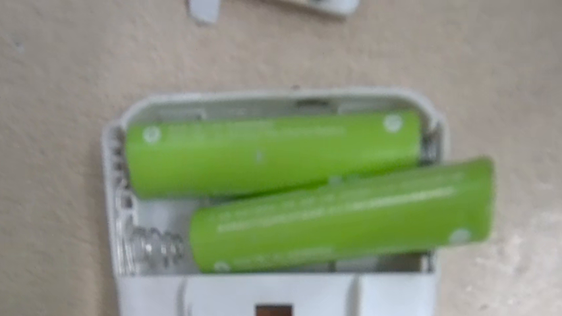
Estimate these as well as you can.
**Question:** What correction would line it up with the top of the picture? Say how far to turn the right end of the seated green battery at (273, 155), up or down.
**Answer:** turn it down by 6°

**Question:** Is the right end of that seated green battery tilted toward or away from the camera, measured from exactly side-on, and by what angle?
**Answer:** toward the camera by 2°

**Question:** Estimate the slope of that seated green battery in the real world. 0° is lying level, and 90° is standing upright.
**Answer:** 1°

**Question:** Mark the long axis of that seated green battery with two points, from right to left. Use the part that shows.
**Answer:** (422, 139) and (128, 170)

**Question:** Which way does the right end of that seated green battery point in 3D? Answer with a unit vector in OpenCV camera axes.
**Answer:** x=1.00, y=-0.09, z=-0.01

